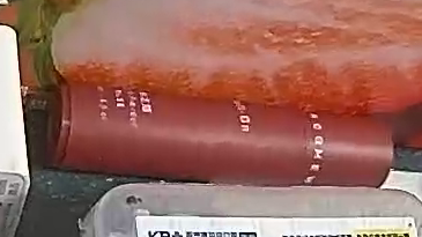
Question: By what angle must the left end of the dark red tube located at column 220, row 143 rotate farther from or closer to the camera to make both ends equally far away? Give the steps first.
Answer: Ends: left column 47, row 124; right column 393, row 161
Axis, right to left (right, down, forward): x=-0.94, y=-0.11, z=-0.32
Result: turn it 20 degrees farther from the camera

